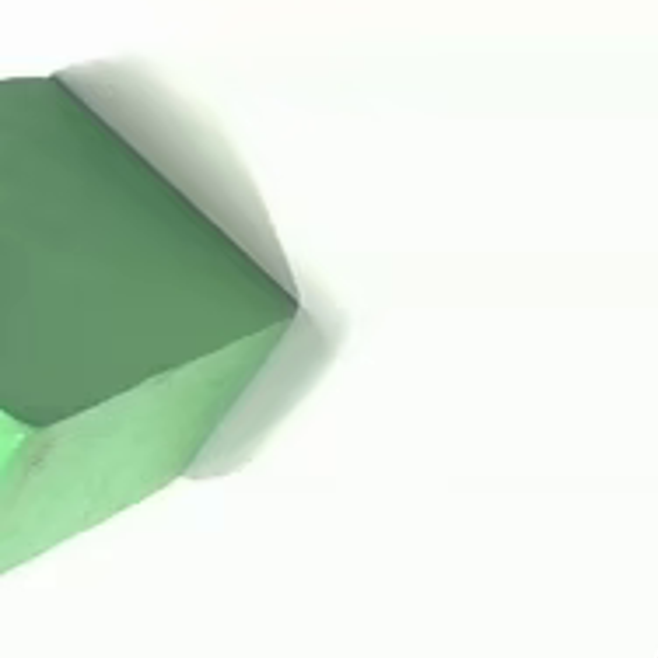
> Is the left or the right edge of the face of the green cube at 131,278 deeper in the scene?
the right edge
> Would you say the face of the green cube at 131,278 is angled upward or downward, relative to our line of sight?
upward
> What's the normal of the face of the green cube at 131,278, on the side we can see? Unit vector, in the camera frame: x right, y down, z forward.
(0.42, -0.60, -0.69)
